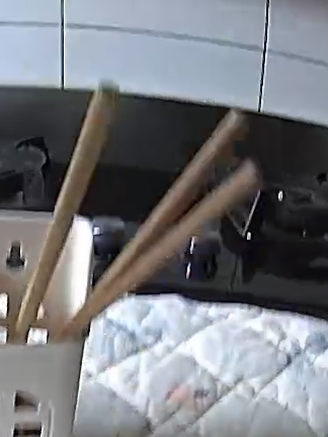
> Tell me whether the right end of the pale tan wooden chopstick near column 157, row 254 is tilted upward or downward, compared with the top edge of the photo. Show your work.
Ends: right column 258, row 169; left column 54, row 339
Result: up
